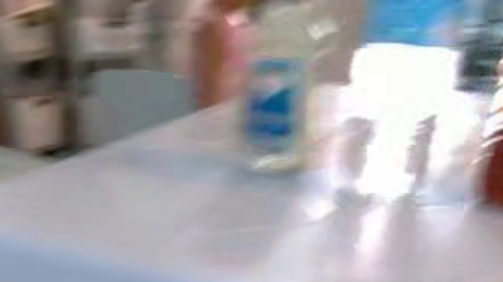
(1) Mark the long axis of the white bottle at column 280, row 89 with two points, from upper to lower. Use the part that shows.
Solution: column 290, row 0 and column 272, row 170
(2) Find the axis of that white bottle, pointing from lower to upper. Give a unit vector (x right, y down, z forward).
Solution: [0.07, -0.95, -0.30]
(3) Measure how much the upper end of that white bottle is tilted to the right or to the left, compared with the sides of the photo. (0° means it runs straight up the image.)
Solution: 6° right
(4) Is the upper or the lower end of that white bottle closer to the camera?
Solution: Upper
